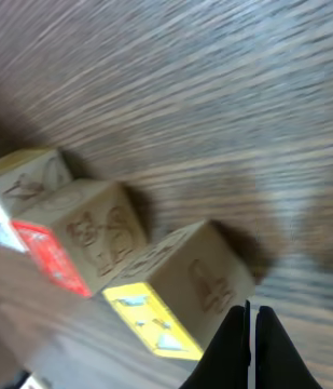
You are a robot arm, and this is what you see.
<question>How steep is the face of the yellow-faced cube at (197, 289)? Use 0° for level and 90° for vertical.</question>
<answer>89 degrees</answer>
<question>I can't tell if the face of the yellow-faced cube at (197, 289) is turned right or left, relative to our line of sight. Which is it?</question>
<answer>right</answer>
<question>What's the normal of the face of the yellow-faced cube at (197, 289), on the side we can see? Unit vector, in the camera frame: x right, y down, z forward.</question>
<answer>x=0.51, y=-0.28, z=-0.81</answer>
